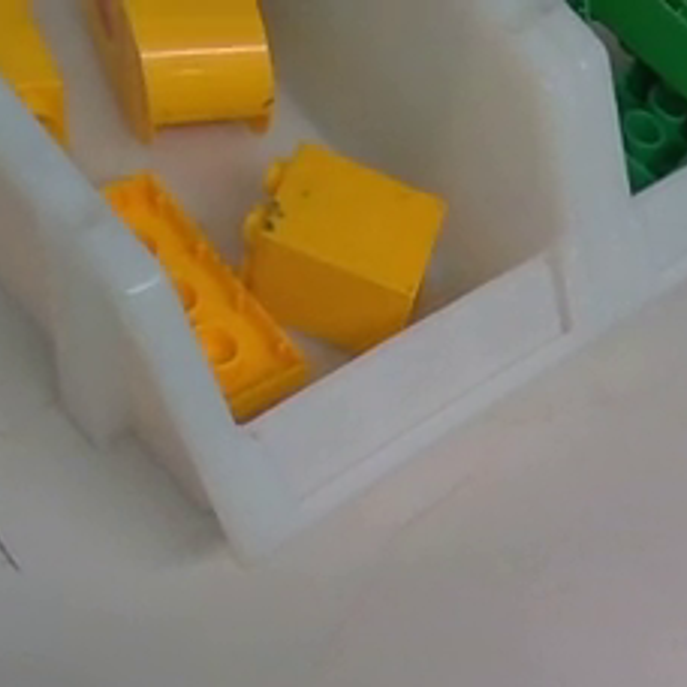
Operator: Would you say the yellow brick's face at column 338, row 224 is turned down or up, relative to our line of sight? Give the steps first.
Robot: Normal (right, down, forward): x=0.13, y=-0.52, z=-0.84
Result: up
